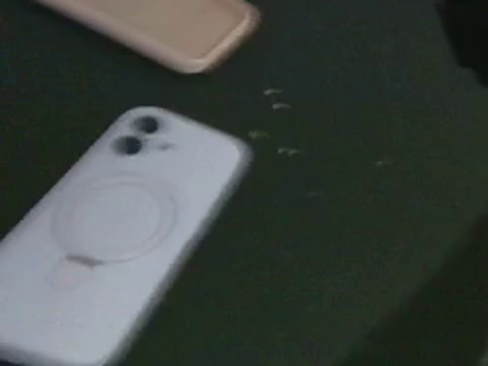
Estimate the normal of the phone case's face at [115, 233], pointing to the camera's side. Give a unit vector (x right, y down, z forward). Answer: (0.23, -0.58, -0.78)
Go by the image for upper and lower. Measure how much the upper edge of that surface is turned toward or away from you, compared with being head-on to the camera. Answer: 34° away from me.
